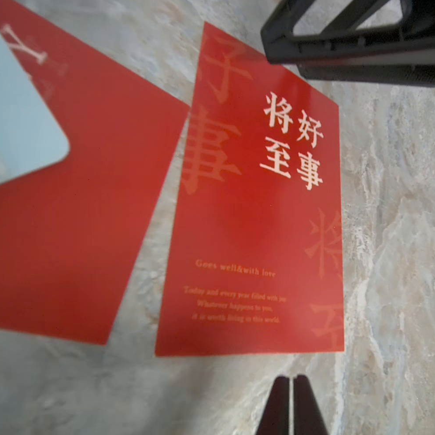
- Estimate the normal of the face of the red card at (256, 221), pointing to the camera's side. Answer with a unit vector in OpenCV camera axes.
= x=0.40, y=-0.25, z=-0.88
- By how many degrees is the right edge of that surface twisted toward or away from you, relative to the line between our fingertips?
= 37 degrees away
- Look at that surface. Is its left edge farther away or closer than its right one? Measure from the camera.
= Closer
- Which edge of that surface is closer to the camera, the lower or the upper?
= Lower
